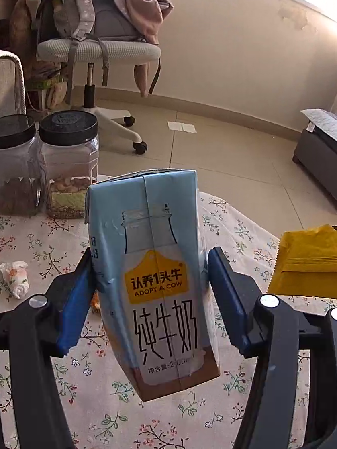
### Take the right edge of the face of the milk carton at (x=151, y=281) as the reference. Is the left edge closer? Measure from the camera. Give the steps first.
Normal (right, down, forward): x=0.21, y=0.08, z=-0.97
Result: Yes

